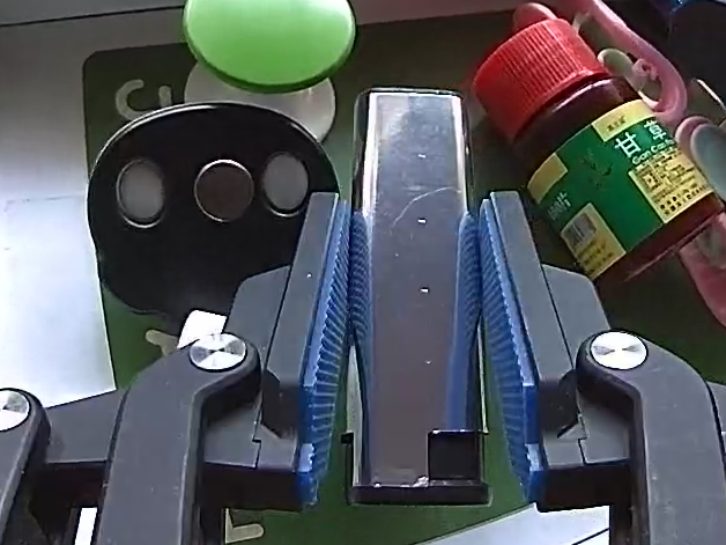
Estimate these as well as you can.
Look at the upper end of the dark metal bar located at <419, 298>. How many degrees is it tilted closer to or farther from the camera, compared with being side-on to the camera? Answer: Farther by 30 degrees.
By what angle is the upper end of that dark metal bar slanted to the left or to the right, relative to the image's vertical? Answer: 0 degrees.
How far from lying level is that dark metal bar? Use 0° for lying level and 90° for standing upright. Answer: 7 degrees.
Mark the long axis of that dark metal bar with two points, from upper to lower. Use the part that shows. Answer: <419, 89> and <419, 505>
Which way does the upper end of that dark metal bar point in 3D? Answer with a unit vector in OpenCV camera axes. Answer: (0.05, -0.87, 0.49)
